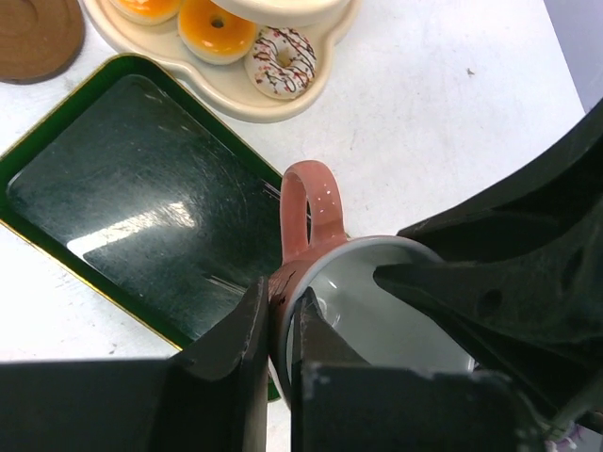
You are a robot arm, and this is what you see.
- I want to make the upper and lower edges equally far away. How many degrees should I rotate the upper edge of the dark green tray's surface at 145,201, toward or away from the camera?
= Turn it 4° toward the camera.
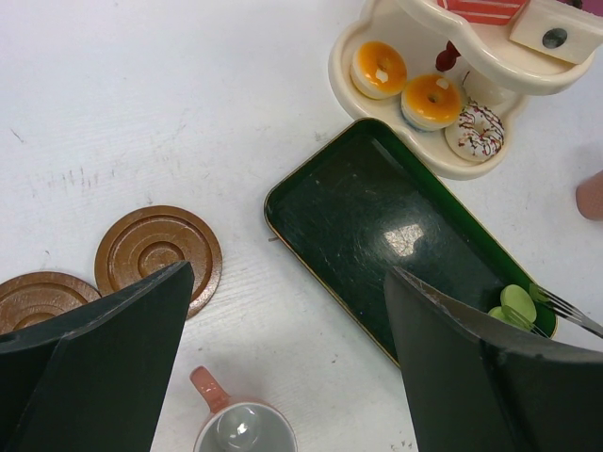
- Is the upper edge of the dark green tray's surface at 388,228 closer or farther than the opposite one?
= Farther.
